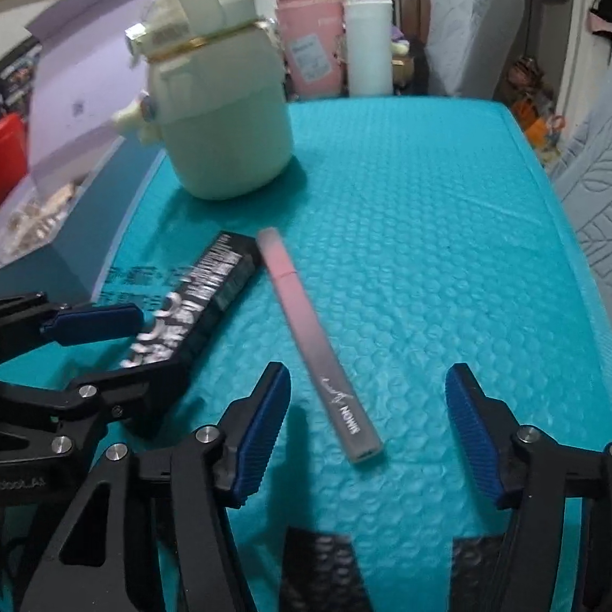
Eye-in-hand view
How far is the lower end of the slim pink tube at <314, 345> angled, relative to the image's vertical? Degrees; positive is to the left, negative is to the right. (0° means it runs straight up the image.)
-25
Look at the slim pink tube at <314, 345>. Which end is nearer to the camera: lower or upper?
lower
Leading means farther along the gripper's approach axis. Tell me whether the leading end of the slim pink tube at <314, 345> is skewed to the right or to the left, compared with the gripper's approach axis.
left
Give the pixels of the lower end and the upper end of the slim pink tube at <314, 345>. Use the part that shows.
<370, 458> and <264, 229>
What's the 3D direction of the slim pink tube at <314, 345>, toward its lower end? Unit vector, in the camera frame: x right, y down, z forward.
(0.33, 0.72, -0.61)
